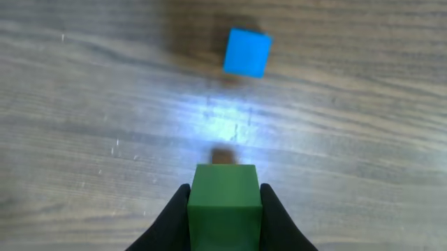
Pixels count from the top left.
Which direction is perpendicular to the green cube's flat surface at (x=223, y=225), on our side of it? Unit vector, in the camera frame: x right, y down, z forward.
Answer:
(0.02, 0.29, -0.96)
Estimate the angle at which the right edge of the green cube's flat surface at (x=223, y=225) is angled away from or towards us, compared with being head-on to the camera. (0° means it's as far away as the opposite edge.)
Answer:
1 degree away.
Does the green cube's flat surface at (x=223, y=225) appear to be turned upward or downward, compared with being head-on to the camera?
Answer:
Down.
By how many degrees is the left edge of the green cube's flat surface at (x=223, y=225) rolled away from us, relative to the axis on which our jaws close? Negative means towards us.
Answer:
-2
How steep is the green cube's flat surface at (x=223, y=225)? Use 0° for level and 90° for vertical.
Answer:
5 degrees.
